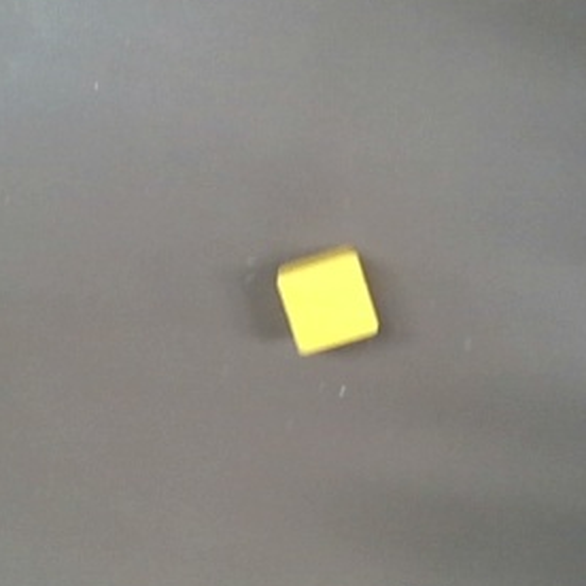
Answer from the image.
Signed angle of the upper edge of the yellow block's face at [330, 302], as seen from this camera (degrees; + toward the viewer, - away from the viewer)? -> 9
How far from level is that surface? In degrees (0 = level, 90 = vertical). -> 1 degree.
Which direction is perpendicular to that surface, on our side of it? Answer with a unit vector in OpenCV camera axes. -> [-0.01, 0.15, -0.99]
